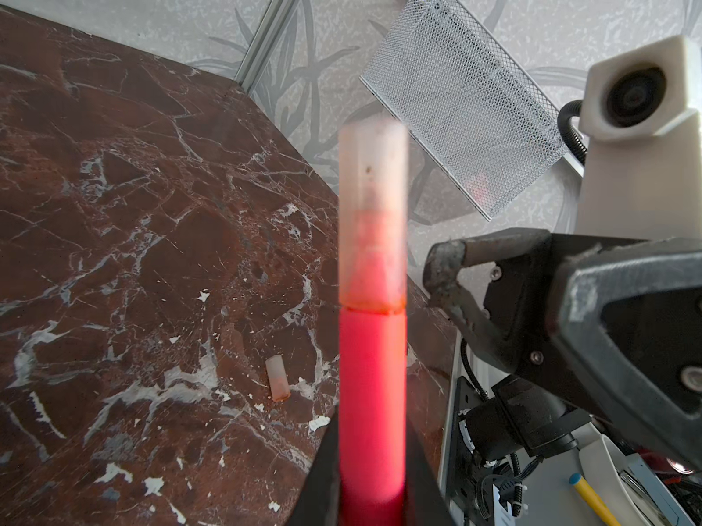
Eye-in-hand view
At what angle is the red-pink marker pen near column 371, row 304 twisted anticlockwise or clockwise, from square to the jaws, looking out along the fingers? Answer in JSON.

{"direction": "none", "degrees": 0}

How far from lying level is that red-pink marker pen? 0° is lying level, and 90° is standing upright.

41 deg

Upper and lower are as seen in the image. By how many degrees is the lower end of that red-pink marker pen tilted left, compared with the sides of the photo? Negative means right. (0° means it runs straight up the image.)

0

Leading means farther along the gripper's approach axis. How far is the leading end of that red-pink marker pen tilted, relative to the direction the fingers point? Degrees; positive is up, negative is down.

67

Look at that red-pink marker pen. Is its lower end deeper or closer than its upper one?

deeper

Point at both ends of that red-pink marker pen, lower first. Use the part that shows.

column 373, row 524 and column 370, row 118

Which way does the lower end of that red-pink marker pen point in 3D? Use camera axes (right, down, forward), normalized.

(0.01, 1.00, 0.07)

